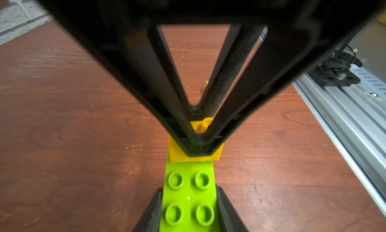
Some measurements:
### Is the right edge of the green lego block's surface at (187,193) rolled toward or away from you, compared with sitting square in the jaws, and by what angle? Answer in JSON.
{"direction": "toward", "degrees": 2}

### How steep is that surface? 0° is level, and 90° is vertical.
3°

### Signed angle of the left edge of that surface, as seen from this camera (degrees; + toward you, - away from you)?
-3

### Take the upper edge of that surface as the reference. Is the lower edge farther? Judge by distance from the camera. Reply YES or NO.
NO

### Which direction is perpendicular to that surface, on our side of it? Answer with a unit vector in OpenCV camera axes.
(-0.02, -0.60, -0.80)

